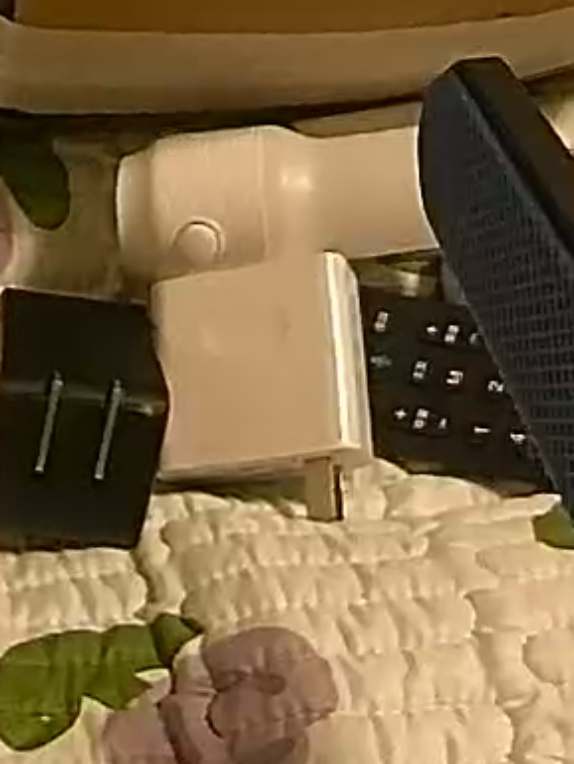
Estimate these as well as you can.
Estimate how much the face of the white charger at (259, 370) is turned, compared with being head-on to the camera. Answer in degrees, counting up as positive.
14

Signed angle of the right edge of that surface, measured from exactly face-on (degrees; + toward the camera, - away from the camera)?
13

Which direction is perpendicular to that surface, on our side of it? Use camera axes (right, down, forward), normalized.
(-0.20, -0.23, -0.95)

